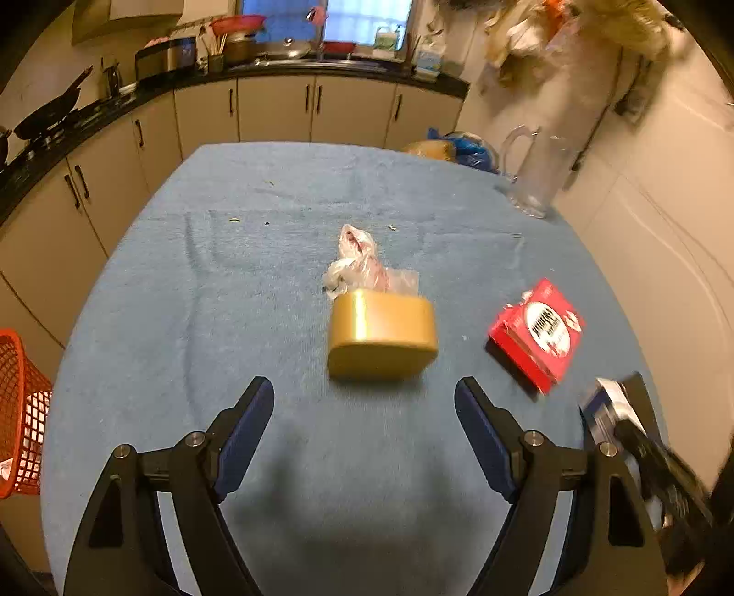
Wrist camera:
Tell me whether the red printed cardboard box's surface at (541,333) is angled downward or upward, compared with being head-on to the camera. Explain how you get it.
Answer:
Normal (right, down, forward): (0.18, -0.57, -0.80)
Result: up
